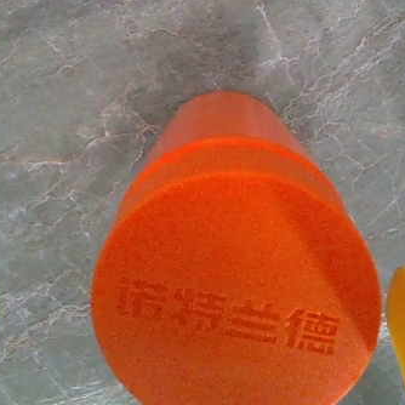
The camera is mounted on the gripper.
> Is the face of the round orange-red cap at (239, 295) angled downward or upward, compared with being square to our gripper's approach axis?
upward
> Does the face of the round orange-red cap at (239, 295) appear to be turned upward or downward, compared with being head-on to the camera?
downward
